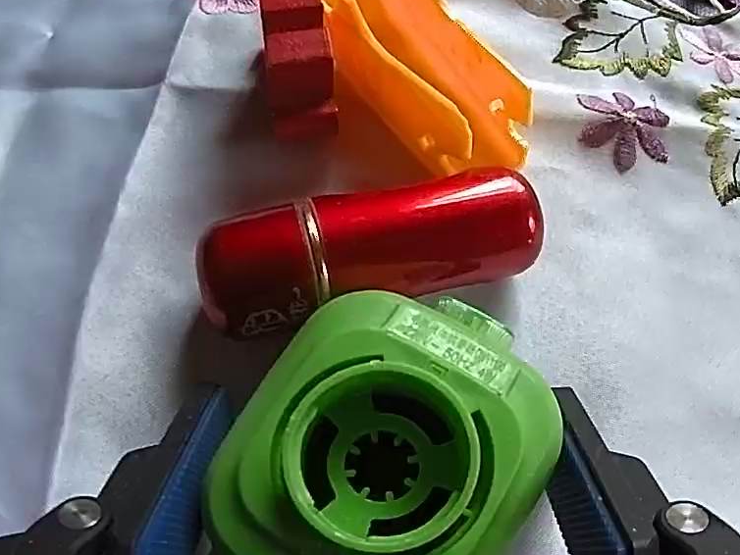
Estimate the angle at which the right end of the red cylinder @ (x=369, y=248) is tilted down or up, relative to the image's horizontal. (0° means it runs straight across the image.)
up by 11 degrees
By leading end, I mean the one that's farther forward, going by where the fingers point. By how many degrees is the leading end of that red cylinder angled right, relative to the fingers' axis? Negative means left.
75
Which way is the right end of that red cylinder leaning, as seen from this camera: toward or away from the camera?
away from the camera
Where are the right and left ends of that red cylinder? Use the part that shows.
(x=542, y=214) and (x=195, y=281)
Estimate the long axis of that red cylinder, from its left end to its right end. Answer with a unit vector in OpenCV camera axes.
x=0.96, y=-0.19, z=0.20
